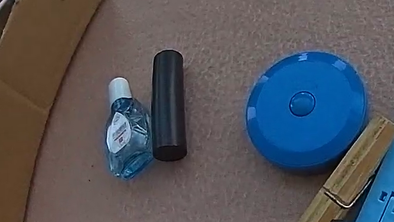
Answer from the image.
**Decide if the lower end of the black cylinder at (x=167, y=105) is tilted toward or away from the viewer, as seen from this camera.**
Toward the viewer.

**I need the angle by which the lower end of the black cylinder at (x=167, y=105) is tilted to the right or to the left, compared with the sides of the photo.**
1 degree to the right.

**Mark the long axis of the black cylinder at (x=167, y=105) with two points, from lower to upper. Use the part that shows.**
(x=170, y=162) and (x=168, y=49)

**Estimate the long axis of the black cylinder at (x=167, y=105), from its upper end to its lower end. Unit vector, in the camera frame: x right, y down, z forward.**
(0.06, 0.87, -0.48)

